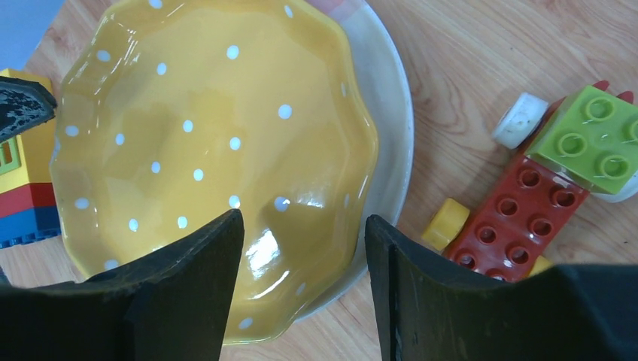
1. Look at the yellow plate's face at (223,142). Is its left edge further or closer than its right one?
Further.
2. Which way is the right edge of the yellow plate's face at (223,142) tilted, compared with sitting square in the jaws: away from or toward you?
Toward me.
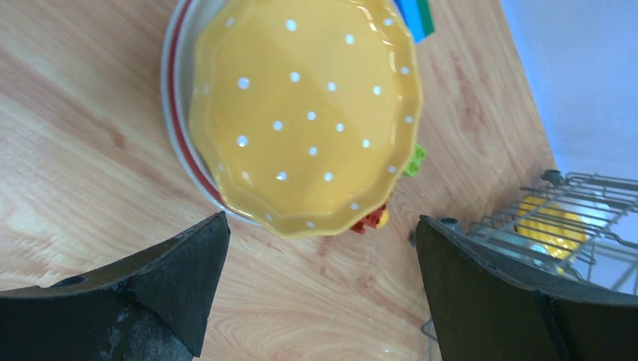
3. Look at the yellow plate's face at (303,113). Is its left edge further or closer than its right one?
Closer.
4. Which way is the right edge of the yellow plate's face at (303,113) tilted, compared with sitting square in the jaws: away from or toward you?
Away from me.
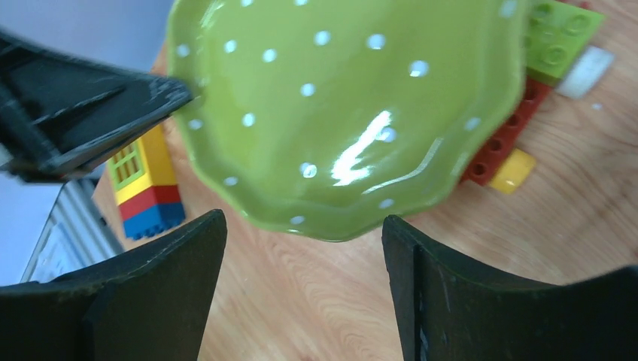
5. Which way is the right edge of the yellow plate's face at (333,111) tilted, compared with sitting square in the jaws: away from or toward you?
Toward me.
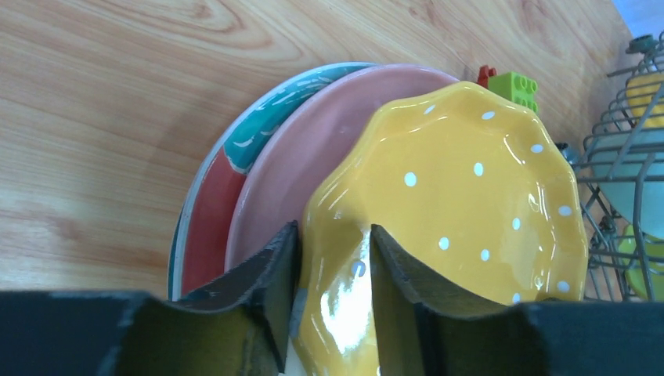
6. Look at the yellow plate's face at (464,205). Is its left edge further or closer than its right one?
Closer.
